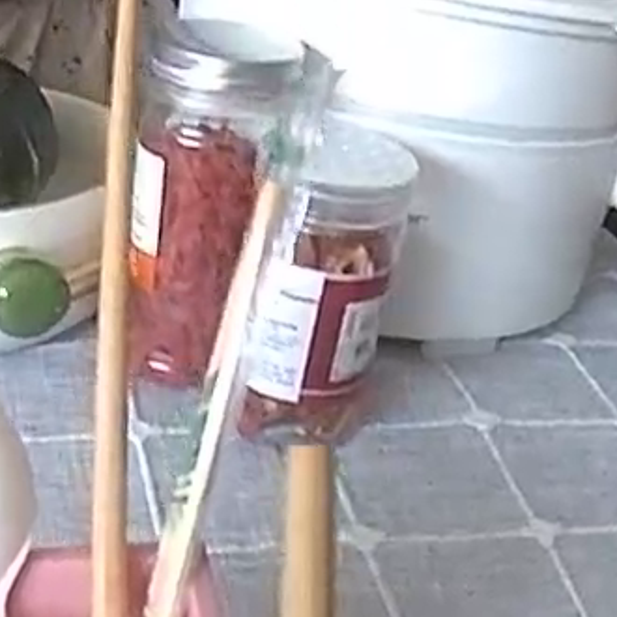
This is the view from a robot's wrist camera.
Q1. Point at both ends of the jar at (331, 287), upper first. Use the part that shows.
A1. (376, 131) and (287, 445)

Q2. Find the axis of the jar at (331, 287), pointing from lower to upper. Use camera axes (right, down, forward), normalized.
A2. (0.24, -0.89, -0.39)

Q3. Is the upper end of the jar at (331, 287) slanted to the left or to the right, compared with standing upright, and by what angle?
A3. 5° right

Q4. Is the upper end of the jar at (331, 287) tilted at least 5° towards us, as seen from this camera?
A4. yes

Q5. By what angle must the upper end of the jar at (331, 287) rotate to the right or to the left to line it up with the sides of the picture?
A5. turn it 16° left

